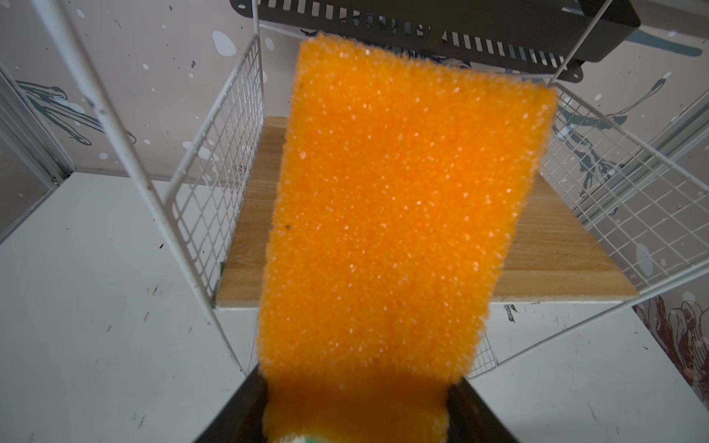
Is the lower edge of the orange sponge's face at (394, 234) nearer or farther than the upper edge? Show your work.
Normal (right, down, forward): [-0.01, 0.17, -0.98]
Result: Farther
